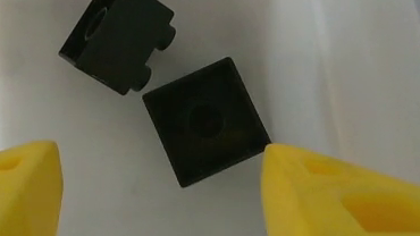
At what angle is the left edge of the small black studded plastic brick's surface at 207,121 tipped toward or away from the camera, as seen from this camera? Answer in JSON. {"direction": "toward", "degrees": 7}
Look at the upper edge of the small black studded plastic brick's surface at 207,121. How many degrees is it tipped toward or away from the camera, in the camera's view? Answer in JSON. {"direction": "toward", "degrees": 6}
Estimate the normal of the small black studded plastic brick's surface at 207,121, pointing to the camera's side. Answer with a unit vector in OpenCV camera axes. x=0.12, y=0.10, z=-0.99
